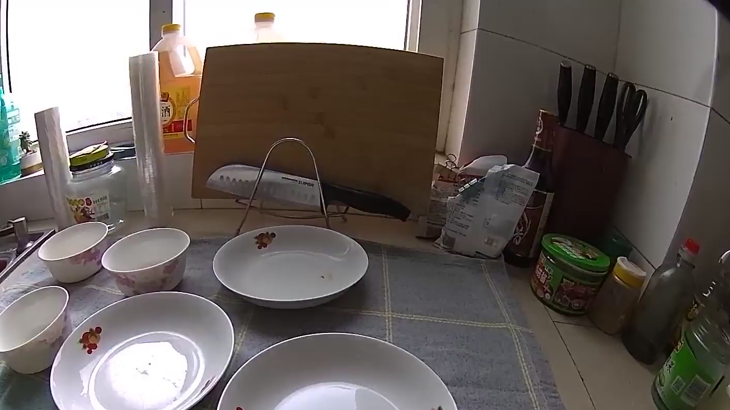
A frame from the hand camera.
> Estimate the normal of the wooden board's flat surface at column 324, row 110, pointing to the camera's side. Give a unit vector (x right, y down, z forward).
[0.02, 0.04, -1.00]
